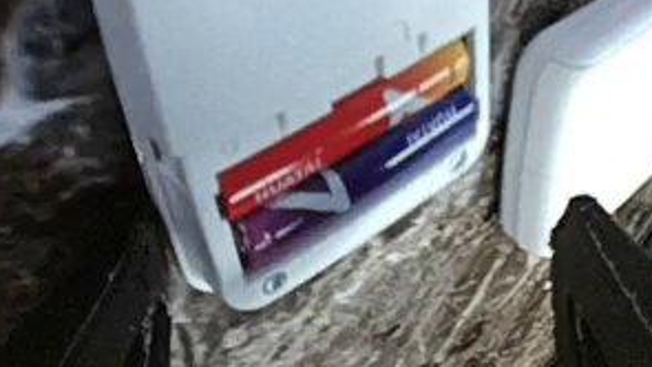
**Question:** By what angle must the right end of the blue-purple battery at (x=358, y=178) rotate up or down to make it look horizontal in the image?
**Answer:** turn it down by 31 deg

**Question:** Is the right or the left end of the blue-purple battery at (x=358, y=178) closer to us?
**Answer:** left

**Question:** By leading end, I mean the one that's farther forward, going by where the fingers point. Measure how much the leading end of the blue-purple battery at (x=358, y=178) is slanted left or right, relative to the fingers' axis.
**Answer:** right by 52 deg

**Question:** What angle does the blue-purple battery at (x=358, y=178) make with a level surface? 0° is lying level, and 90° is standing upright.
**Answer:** 2 deg

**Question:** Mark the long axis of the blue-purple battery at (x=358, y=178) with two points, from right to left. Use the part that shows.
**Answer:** (x=477, y=103) and (x=235, y=248)

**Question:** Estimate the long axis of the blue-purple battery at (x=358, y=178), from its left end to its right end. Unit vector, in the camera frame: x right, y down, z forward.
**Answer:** [0.80, -0.48, 0.36]

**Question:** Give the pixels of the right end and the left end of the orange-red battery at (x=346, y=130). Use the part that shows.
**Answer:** (x=470, y=53) and (x=218, y=202)

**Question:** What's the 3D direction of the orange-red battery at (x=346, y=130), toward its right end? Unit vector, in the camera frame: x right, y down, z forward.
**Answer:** [0.80, -0.50, 0.34]

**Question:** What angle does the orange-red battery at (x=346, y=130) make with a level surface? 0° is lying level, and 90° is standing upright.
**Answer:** 2 deg

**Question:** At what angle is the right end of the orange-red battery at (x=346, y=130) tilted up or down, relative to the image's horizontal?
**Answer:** up by 31 deg

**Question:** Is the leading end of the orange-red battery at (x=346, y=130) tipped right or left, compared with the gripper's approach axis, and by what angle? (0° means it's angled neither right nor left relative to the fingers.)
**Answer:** right by 52 deg

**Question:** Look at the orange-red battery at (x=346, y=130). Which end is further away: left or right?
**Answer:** right

